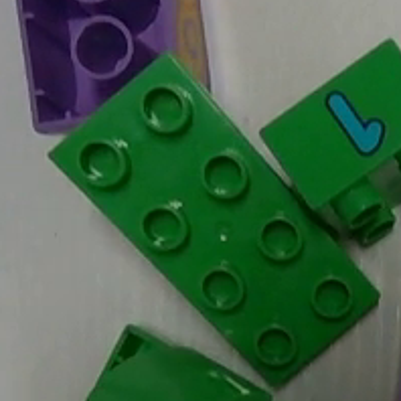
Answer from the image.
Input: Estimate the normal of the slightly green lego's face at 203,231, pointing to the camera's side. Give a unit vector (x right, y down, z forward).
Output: (-0.14, 0.04, -0.99)
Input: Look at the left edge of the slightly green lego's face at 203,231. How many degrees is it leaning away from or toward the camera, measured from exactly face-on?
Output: away by 8°
